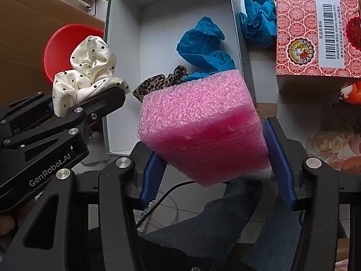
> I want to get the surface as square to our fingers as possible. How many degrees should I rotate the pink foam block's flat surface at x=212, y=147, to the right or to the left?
Turn it 12° left
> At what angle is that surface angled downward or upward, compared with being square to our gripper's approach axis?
22° down
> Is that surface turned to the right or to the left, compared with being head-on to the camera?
Right
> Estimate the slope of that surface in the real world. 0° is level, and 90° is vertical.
55°
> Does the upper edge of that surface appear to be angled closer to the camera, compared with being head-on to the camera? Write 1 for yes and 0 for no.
1
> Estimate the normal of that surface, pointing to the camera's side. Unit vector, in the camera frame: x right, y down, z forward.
x=0.07, y=0.81, z=-0.58
